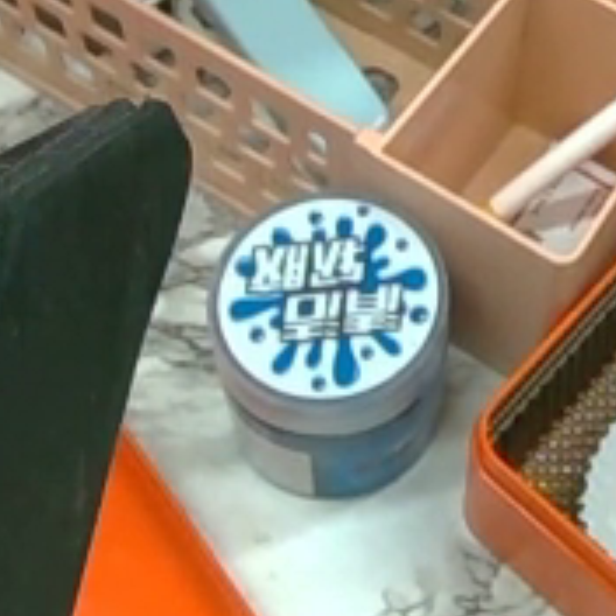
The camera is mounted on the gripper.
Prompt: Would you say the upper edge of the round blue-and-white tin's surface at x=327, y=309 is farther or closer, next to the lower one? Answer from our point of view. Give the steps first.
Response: Normal (right, down, forward): (-0.12, -0.42, -0.90)
Result: farther

